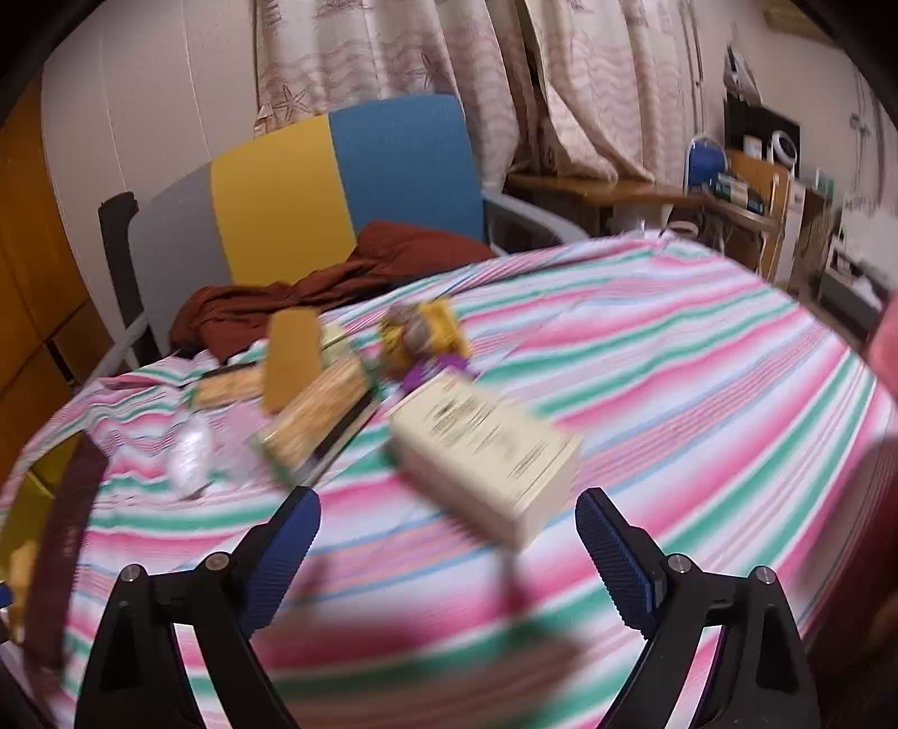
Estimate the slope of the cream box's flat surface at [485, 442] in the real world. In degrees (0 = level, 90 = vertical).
2°
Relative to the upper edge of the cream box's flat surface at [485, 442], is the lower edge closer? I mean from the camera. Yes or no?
yes
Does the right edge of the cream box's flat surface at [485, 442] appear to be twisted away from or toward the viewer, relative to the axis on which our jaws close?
toward the viewer
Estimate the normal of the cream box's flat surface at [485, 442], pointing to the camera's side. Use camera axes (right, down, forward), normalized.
(-0.17, -0.78, -0.60)
